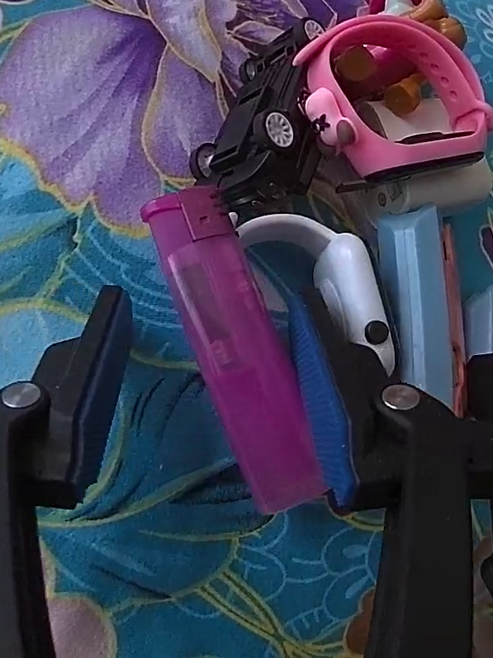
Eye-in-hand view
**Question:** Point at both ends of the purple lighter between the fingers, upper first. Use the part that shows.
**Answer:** x=179, y=189 and x=298, y=507

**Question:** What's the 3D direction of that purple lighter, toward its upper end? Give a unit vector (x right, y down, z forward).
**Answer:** x=-0.35, y=-0.93, z=0.09

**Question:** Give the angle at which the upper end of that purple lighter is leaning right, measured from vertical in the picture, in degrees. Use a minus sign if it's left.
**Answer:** -20

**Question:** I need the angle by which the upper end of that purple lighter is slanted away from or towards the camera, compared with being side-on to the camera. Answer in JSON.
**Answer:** {"direction": "away", "degrees": 4}

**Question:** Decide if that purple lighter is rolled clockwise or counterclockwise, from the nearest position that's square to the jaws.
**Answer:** Counterclockwise.

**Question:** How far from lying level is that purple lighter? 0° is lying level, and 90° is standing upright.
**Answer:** 3°.

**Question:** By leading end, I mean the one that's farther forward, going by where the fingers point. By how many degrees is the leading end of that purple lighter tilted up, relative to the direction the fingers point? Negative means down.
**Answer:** 49

